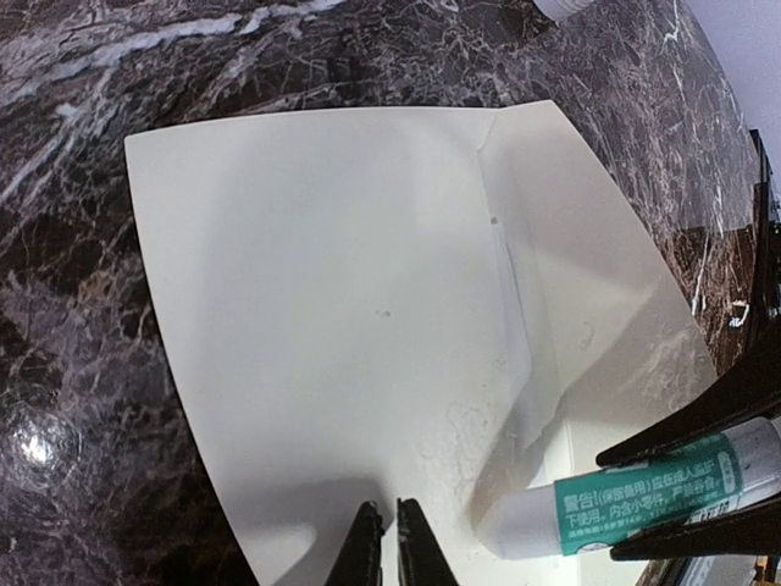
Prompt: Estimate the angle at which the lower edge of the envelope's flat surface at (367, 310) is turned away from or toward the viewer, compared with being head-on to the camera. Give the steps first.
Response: Normal (right, down, forward): [0.47, -0.07, -0.88]
Result: Toward the viewer by 2°

